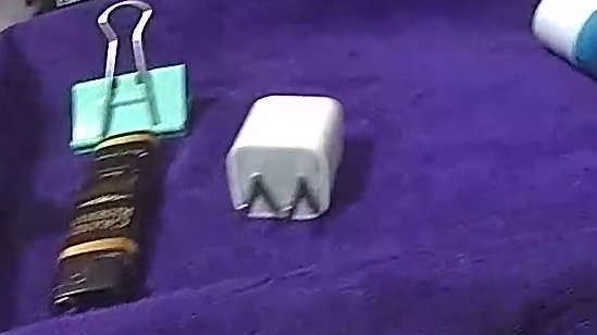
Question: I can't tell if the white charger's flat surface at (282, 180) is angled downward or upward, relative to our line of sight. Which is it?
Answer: Down

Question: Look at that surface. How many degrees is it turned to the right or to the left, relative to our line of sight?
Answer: 9° left

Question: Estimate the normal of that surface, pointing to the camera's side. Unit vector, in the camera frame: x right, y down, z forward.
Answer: x=-0.12, y=0.50, z=-0.86

